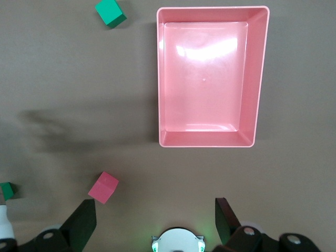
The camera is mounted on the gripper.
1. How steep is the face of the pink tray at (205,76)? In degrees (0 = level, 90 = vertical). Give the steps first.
Normal (right, down, forward): [-0.04, 0.30, -0.95]
Up: [-0.03, 0.29, -0.96]
Result: 1 degree
